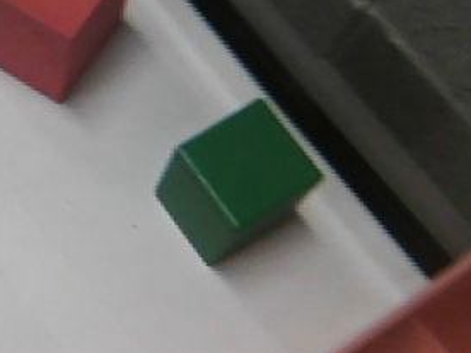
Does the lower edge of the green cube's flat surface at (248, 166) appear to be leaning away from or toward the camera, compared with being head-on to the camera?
toward

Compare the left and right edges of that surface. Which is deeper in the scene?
right

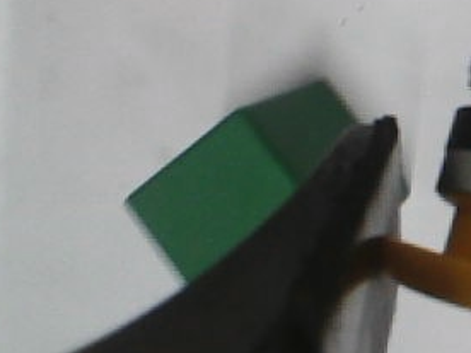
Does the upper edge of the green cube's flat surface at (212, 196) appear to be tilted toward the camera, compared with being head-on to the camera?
yes

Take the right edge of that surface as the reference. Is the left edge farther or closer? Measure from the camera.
farther

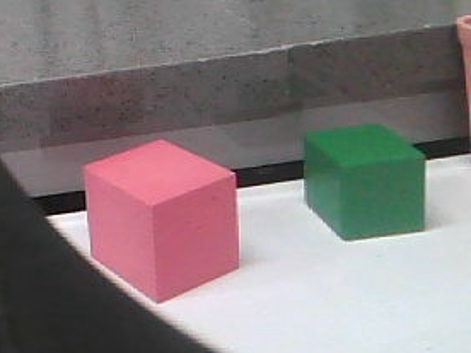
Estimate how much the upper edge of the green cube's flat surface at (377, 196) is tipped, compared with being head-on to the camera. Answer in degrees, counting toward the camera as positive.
28

